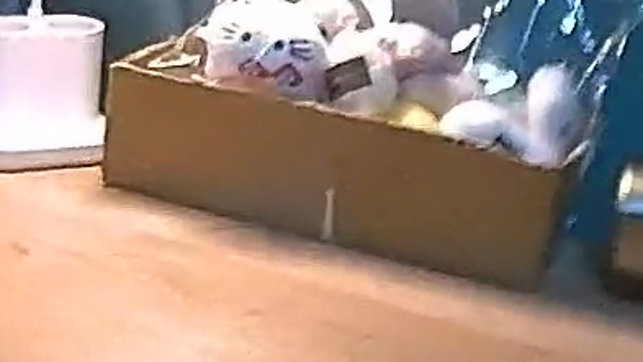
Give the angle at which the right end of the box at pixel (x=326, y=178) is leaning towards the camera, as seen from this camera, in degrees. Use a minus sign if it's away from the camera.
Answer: 21
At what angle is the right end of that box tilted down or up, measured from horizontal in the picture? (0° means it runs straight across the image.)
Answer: Down by 15 degrees.
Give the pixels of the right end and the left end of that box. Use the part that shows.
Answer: (x=560, y=242) and (x=94, y=119)
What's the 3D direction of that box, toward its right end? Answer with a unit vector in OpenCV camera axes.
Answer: [0.91, 0.25, -0.34]
